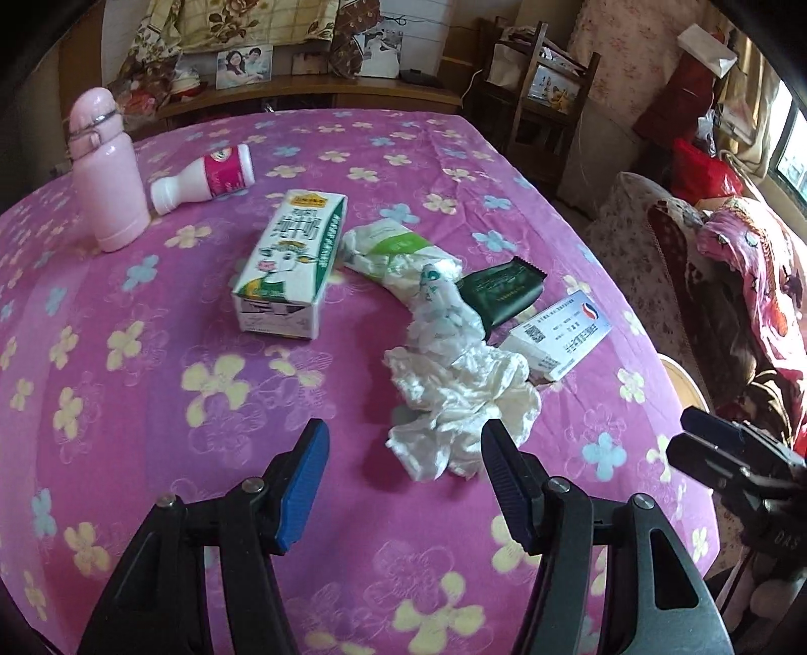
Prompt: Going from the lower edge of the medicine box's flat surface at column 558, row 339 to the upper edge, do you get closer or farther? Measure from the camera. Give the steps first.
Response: Normal (right, down, forward): (0.19, -0.63, -0.76)
Result: Farther

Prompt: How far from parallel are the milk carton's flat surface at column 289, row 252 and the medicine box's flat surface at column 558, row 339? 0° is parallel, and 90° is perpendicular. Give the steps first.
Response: Normal (right, down, forward): (0.21, -0.59, -0.78)
Other normal: (0.19, -0.63, -0.76)
Result: 3°

